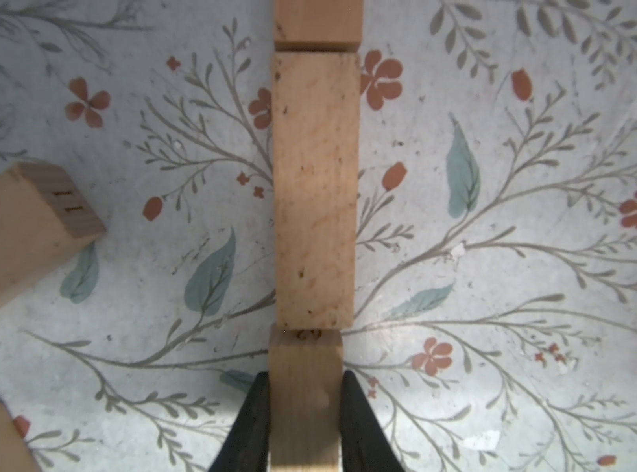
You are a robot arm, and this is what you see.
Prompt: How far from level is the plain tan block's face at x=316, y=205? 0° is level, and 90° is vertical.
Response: 1°

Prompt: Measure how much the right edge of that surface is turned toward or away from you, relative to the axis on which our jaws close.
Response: 2° away

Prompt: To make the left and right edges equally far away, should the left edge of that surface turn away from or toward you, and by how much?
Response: turn it 5° away from me

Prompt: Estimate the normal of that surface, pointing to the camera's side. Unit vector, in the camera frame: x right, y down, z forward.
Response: [0.10, 0.19, -0.98]

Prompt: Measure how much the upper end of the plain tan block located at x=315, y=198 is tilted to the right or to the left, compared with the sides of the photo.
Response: 0°

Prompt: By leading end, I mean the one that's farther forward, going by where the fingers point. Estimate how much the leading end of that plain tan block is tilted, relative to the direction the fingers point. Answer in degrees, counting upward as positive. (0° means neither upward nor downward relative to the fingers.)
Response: 74

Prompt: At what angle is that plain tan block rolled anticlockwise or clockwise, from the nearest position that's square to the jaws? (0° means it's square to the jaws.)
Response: 1° anticlockwise

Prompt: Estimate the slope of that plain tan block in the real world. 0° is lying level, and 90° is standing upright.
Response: 0°

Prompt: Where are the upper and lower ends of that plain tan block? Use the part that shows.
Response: x=314, y=51 and x=315, y=329

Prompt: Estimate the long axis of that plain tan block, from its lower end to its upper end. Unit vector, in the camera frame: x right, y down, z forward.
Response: [0.00, -0.98, -0.19]

